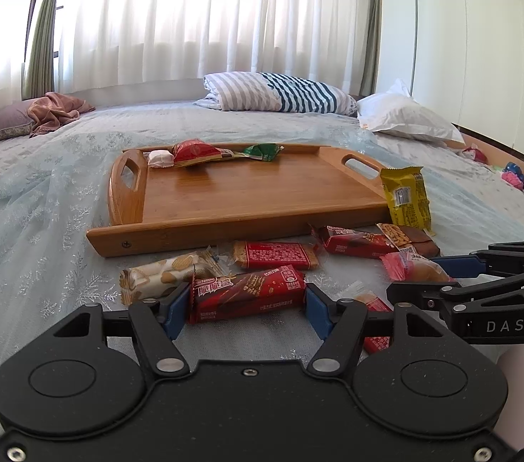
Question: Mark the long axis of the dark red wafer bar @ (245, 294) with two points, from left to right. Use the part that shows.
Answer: (185, 302) and (305, 284)

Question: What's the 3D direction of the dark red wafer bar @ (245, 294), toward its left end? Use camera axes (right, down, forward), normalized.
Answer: [-0.97, 0.11, -0.23]

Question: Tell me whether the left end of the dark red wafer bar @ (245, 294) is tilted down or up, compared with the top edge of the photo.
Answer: down

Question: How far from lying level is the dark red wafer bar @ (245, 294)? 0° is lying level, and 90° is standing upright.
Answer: 4 degrees

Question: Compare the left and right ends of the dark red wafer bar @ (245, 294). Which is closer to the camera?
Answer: the left end

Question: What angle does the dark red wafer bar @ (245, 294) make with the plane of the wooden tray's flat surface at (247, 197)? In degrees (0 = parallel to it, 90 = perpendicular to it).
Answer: 4 degrees

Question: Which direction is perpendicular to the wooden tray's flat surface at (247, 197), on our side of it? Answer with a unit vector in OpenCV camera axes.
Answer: [0.09, -0.85, -0.52]

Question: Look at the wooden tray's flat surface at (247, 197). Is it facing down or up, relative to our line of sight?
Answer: up

